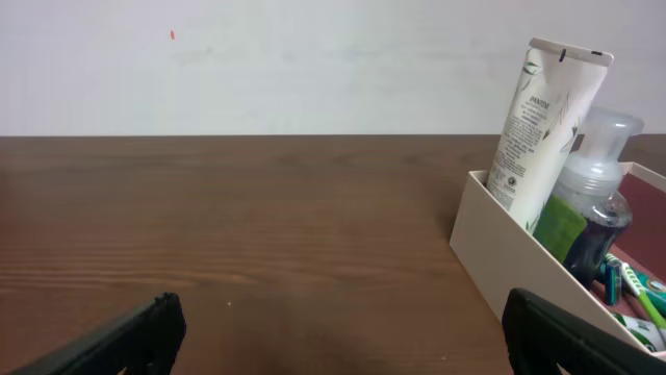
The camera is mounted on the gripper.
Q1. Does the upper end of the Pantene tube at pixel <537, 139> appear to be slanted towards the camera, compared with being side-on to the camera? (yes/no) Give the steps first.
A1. Ends: upper <575, 42>; lower <505, 224>
Axis, lower to upper (right, down, forward): [0.10, -0.89, -0.44]
Result: yes

